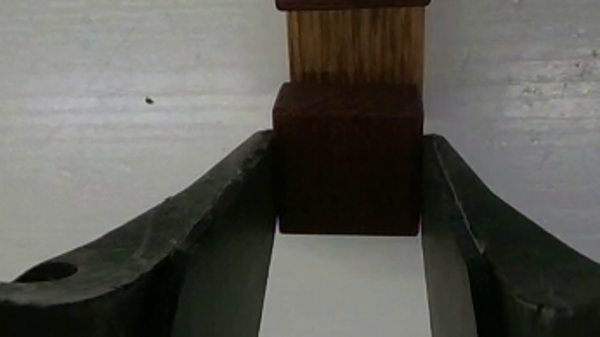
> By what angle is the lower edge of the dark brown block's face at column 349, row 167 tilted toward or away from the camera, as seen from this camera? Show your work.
Normal (right, down, forward): [-0.14, 0.46, -0.88]
Result: 28° away
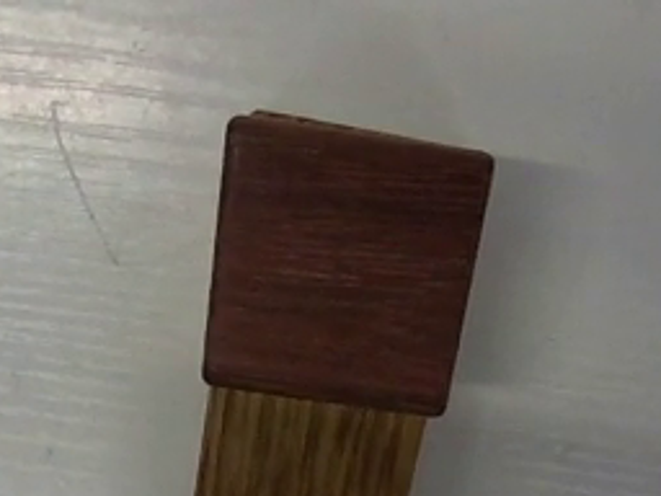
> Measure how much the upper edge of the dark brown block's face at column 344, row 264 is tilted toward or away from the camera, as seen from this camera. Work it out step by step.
Normal (right, down, forward): [0.01, 0.09, -1.00]
Result: 6° toward
